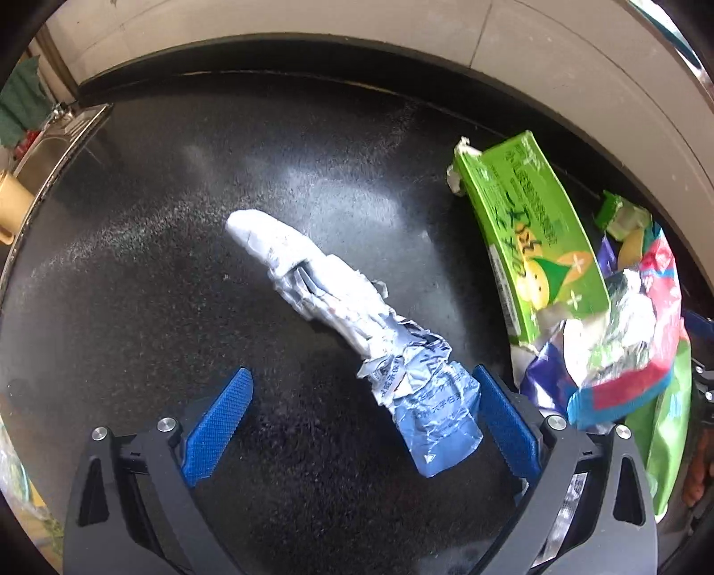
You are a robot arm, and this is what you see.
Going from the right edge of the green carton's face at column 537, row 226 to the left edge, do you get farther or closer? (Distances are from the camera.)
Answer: Farther
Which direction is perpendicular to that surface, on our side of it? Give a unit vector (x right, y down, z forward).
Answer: (-0.79, -0.01, -0.62)
